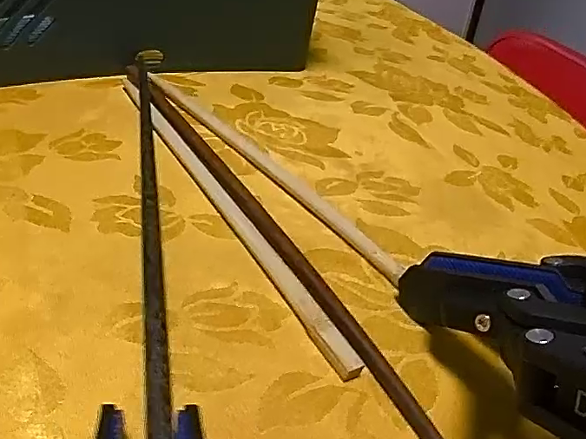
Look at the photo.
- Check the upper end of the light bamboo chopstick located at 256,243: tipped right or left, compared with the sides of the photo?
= Left
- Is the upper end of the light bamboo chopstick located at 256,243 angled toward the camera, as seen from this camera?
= No
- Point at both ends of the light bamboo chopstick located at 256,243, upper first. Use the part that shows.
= 149,115 and 356,377
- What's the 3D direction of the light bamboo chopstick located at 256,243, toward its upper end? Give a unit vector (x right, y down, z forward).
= (-0.53, -0.59, 0.61)
